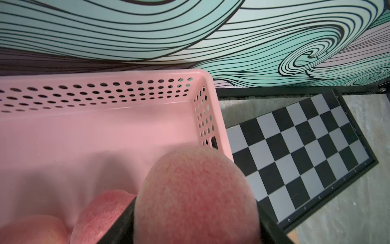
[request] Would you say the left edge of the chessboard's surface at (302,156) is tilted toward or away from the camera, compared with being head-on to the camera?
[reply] toward the camera
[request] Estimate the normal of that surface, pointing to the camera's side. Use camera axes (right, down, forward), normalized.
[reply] x=0.26, y=-0.25, z=-0.93
